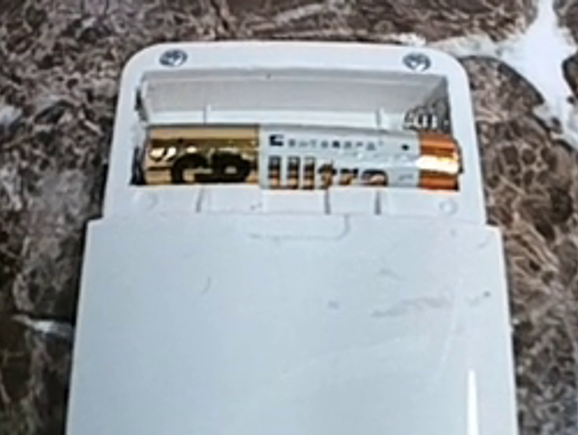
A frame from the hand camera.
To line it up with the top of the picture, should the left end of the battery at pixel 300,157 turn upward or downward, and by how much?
Turn it 1 deg downward
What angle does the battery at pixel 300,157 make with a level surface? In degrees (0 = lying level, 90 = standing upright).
1 deg
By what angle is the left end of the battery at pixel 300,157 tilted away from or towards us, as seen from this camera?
0 deg
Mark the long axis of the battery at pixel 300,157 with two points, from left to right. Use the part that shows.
139,160 and 461,165
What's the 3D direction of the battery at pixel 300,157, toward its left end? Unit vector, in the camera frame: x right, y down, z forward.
[-1.00, -0.01, 0.02]
